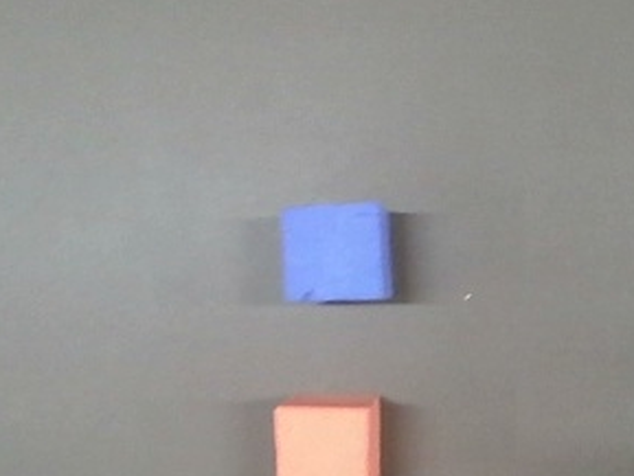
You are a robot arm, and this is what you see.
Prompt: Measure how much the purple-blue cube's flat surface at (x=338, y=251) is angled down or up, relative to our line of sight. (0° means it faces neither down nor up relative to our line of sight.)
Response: 2° up.

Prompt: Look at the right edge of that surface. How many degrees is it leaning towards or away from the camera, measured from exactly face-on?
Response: 8° towards the camera.

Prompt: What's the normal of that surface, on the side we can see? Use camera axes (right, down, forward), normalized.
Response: [-0.16, -0.05, -0.99]

